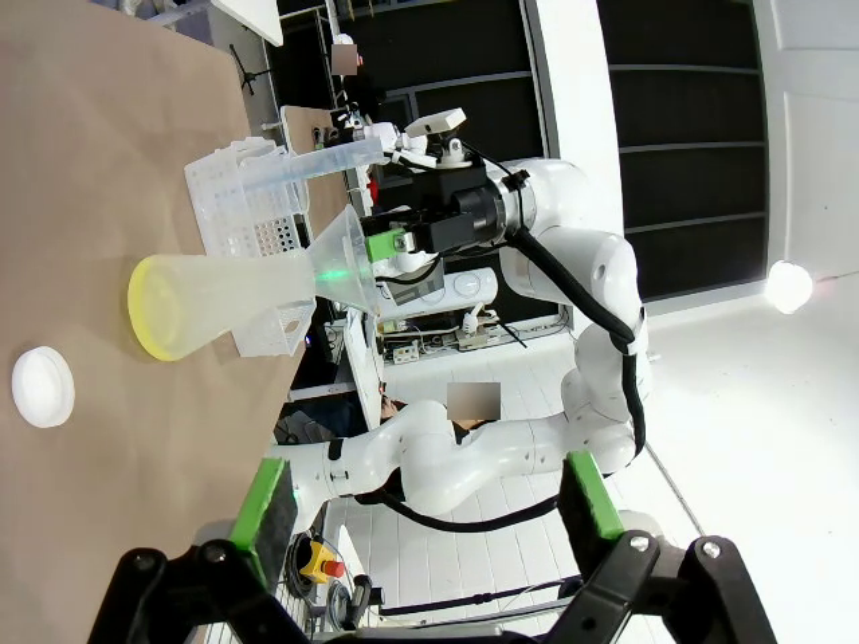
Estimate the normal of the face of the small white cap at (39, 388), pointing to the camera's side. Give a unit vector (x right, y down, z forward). x=0.99, y=-0.15, z=-0.03
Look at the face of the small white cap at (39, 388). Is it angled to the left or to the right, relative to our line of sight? right
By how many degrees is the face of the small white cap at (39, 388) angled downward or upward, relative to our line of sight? up by 8°
